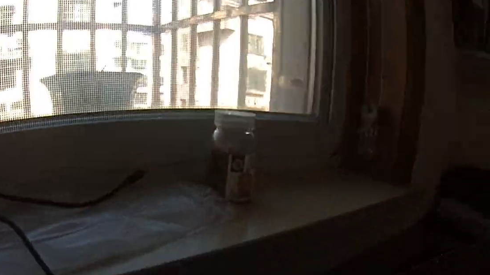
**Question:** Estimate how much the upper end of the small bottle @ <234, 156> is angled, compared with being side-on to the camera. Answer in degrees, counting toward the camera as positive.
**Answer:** -2

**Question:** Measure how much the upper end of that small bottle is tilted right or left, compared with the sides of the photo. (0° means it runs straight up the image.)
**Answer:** Right by 1 degree.

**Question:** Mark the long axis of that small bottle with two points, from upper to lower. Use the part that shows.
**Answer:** <234, 110> and <233, 202>

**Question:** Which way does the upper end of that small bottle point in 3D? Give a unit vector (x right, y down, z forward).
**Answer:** x=0.02, y=-1.00, z=0.09

